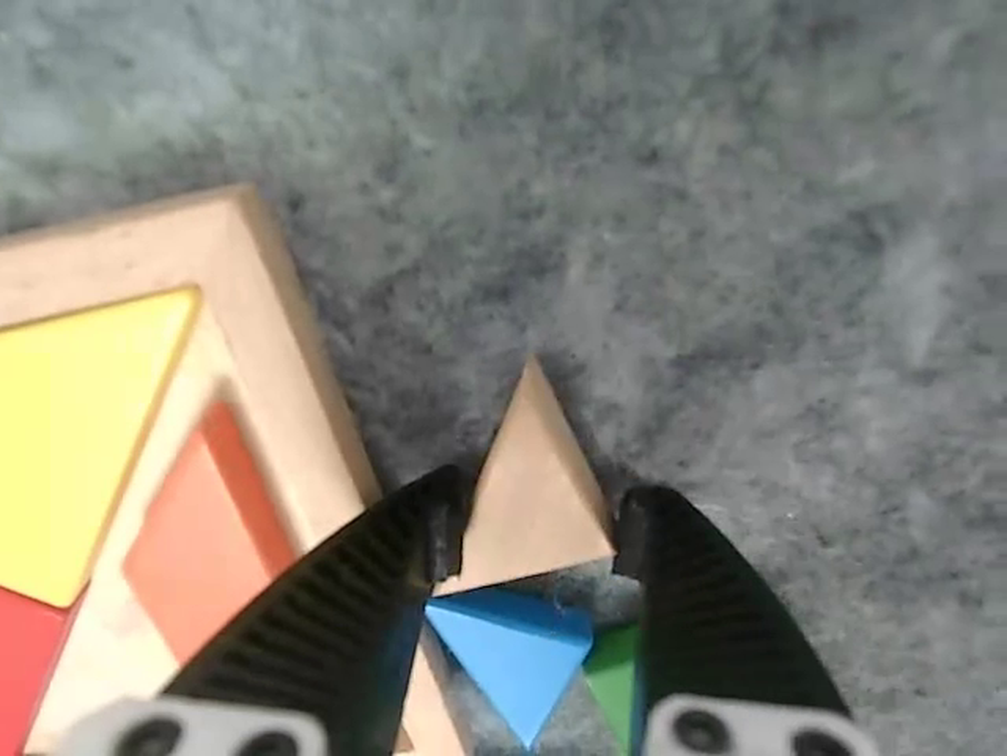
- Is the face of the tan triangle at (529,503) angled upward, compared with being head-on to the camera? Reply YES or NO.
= NO
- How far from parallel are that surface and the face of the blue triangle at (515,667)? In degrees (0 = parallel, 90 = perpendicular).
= 10 degrees.
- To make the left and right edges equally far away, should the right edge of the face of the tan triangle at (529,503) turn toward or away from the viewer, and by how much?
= Turn it 12 degrees away from the viewer.
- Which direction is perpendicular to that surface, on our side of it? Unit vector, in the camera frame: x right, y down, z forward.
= (-0.19, 0.45, -0.87)
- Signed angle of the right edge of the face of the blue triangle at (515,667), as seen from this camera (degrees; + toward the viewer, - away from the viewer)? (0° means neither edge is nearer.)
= 2
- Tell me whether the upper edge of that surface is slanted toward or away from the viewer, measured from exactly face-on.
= Toward.
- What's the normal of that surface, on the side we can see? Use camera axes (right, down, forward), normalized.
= (-0.03, 0.50, -0.87)
